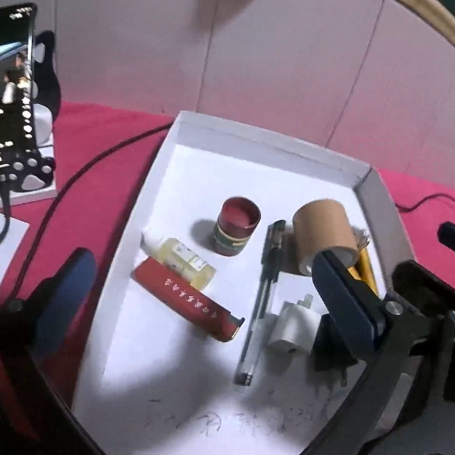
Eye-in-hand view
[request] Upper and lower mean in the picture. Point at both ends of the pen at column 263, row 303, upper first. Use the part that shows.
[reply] column 278, row 219 and column 242, row 385
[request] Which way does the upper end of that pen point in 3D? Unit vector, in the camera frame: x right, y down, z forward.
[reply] (0.24, -0.78, 0.58)
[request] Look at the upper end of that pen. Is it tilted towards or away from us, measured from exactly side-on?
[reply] away
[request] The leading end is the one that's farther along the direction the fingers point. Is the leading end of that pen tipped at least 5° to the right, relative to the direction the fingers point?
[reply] yes
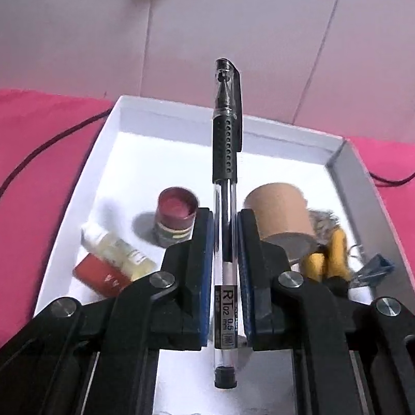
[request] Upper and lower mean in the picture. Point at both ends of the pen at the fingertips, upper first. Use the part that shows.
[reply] column 226, row 58 and column 225, row 388
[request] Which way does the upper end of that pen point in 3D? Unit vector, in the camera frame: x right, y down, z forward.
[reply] (0.03, -0.95, 0.30)
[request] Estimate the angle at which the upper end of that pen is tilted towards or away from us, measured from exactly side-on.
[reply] away by 20°
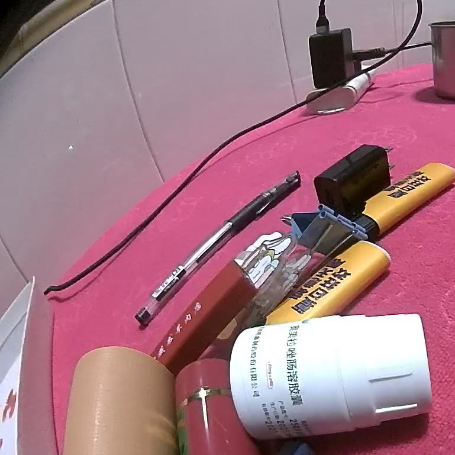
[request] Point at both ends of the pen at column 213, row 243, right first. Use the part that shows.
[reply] column 299, row 175 and column 138, row 322
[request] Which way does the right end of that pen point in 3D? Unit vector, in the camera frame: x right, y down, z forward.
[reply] (0.74, -0.58, 0.33)
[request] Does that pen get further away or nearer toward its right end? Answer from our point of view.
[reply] further away
